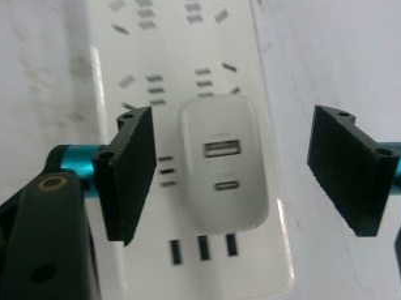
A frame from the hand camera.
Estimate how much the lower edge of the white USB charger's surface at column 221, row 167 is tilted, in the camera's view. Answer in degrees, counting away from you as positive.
0

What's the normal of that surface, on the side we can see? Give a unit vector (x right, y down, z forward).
(-0.04, -0.06, -1.00)

